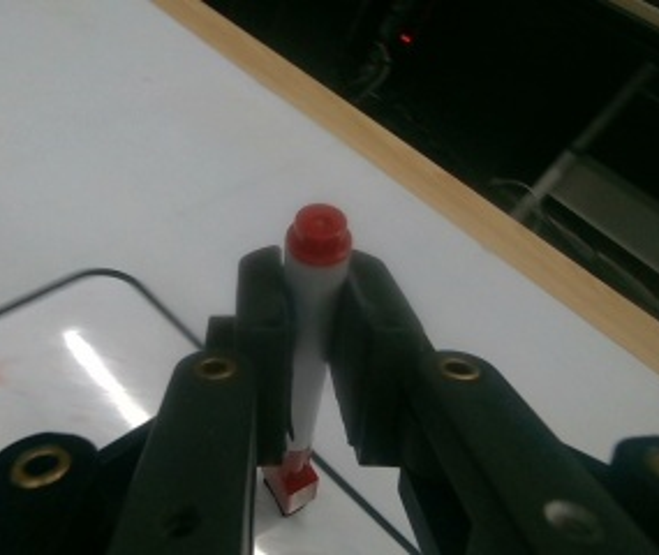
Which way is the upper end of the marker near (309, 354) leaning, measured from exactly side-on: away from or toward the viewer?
Toward the viewer.
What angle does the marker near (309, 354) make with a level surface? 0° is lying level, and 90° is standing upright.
70°.
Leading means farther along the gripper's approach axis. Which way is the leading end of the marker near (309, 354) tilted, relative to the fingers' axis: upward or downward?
Downward.
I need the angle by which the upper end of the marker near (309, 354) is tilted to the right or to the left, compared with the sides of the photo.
5° to the right.
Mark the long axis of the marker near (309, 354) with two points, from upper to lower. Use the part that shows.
(321, 204) and (296, 516)
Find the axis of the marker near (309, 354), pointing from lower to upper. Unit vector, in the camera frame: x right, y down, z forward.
x=0.08, y=-0.82, z=-0.57
